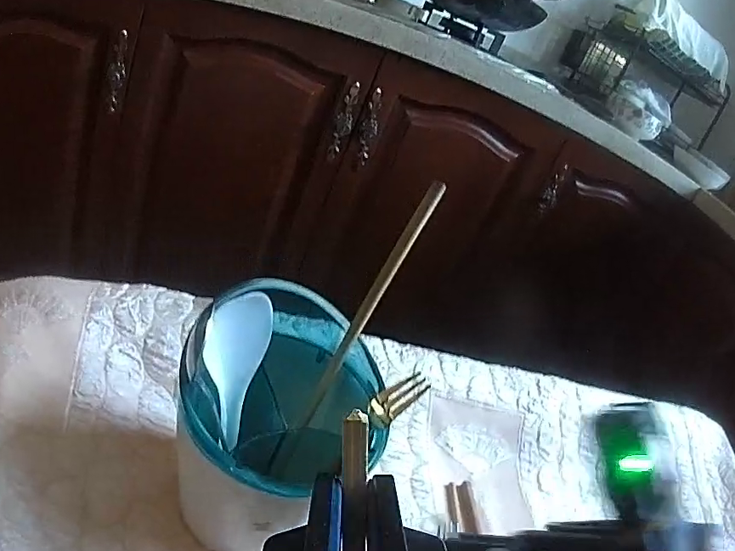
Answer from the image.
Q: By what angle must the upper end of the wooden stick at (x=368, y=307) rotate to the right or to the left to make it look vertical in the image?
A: Turn it 30 degrees left.
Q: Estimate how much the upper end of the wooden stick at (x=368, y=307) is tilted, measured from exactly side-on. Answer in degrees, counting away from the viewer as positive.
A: -8
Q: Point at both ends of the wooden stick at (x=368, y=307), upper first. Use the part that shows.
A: (x=440, y=181) and (x=296, y=433)
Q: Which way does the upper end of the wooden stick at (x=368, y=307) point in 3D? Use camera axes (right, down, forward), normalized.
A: x=0.49, y=-0.87, z=-0.08
